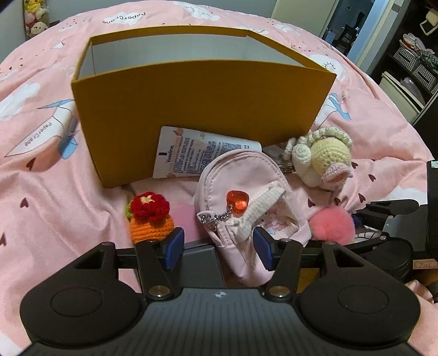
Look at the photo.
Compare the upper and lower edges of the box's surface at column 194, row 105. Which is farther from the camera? lower
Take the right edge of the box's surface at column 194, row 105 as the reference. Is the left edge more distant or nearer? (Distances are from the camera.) nearer
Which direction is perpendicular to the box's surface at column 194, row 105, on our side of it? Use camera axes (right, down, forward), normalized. x=0.45, y=0.72, z=-0.53
